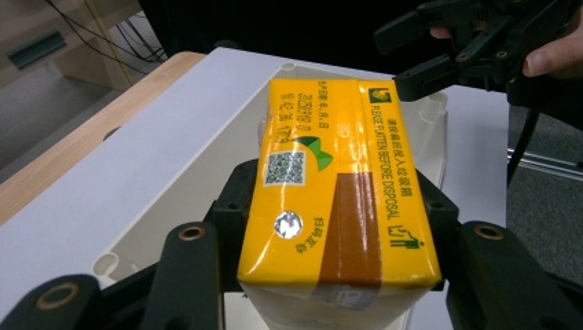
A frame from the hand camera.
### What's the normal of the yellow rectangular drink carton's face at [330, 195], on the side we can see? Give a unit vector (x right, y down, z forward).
[-0.03, -0.56, -0.83]

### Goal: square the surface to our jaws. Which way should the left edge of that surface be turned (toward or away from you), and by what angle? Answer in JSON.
{"turn": "toward", "degrees": 2}

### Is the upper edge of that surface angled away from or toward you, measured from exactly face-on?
away

